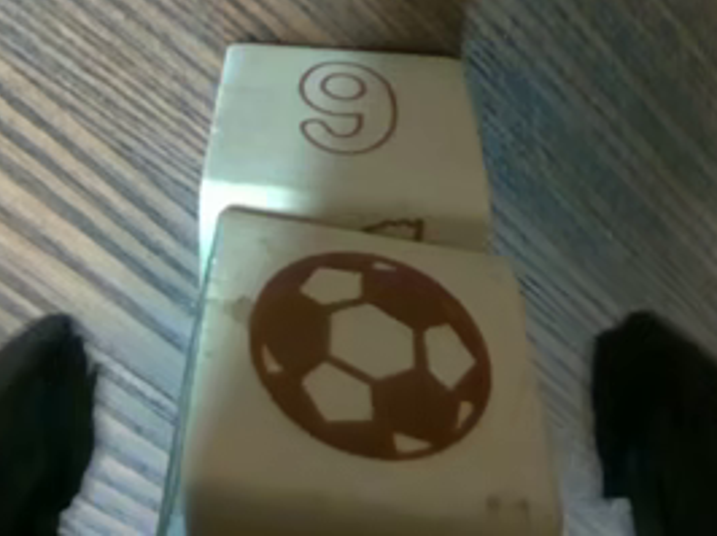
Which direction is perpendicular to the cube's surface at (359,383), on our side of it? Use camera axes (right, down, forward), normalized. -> (0.09, -0.65, -0.76)
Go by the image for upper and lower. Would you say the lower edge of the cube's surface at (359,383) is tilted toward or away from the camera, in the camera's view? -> Toward
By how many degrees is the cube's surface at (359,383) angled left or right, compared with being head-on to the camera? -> 6 degrees right
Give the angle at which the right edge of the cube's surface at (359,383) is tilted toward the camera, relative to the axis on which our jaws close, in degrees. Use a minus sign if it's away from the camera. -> -4
